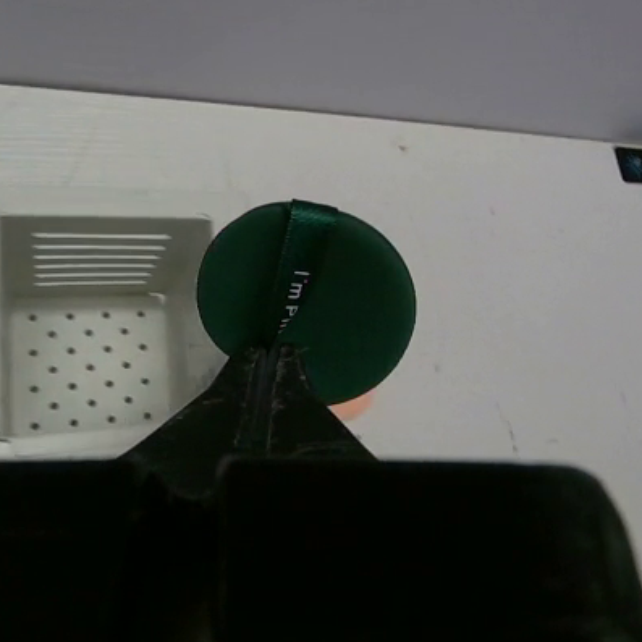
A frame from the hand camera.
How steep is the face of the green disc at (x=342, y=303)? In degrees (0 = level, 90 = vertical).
38°

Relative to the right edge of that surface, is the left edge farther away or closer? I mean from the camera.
closer

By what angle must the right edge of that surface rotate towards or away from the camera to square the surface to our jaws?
turn it towards the camera by 6°

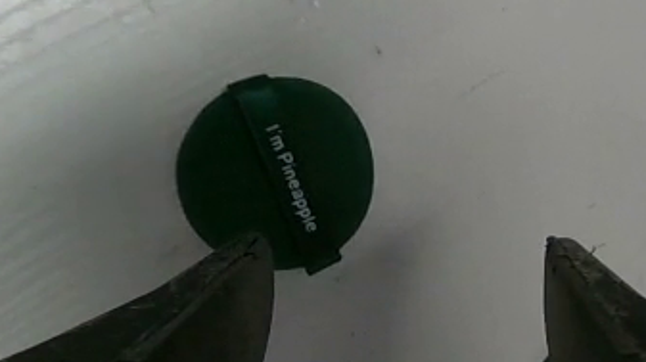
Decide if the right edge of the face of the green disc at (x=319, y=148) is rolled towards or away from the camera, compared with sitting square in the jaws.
away from the camera

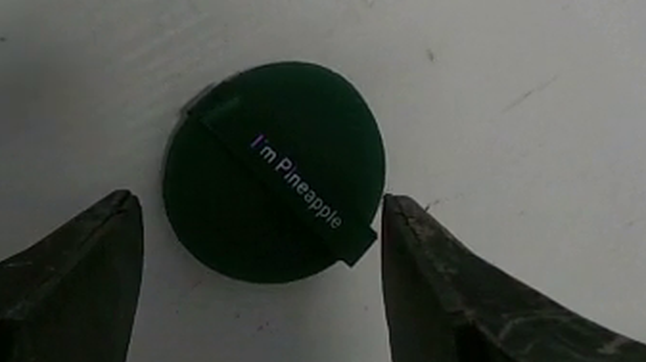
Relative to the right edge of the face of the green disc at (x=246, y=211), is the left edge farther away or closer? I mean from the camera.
closer

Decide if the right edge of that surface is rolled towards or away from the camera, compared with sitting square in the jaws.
away from the camera

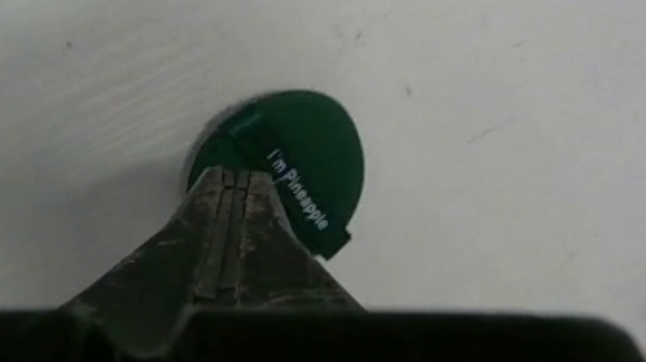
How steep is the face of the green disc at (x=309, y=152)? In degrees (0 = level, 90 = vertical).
6°

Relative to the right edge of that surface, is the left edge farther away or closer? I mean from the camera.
closer

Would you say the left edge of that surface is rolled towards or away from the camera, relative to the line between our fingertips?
towards the camera

